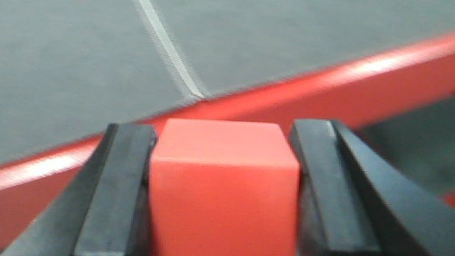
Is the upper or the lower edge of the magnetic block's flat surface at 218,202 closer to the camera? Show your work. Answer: Normal (right, down, forward): [-0.01, 0.32, -0.95]
Result: upper
